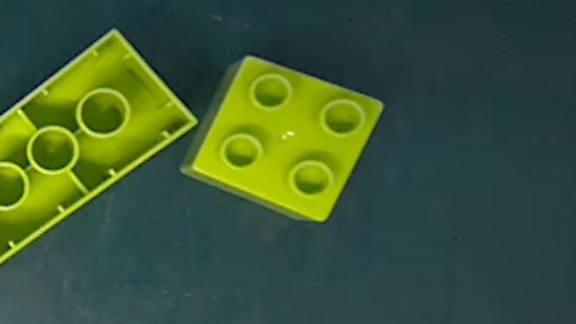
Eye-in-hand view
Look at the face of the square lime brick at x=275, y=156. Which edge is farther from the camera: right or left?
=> the right edge
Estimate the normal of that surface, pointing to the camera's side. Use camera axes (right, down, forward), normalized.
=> (0.24, -0.12, -0.96)
